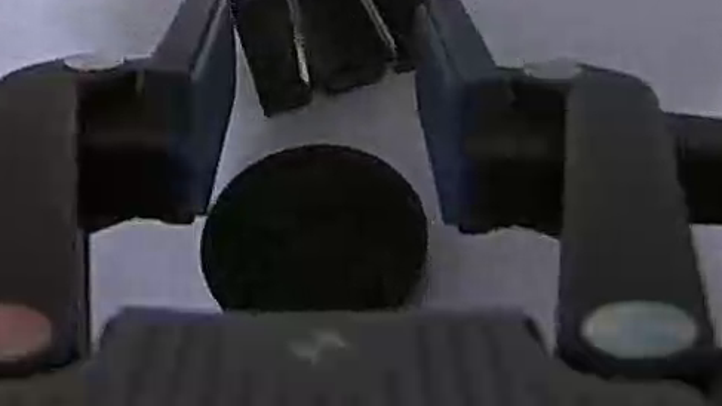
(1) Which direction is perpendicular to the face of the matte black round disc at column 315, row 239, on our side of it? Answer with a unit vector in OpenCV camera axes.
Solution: [-0.14, -0.36, -0.92]
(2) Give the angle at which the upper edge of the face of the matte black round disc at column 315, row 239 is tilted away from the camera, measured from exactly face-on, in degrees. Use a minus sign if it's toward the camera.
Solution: 20
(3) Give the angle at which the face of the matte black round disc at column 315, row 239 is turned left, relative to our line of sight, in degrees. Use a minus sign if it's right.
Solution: 11
